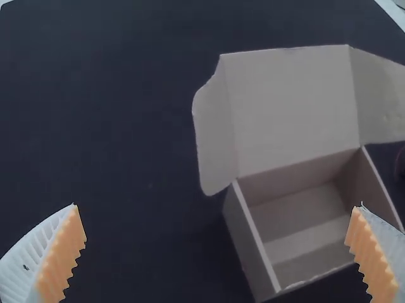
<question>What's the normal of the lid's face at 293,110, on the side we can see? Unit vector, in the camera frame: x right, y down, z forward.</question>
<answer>(0.21, 0.12, -0.97)</answer>
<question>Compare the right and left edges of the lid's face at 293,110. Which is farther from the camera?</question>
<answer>right</answer>
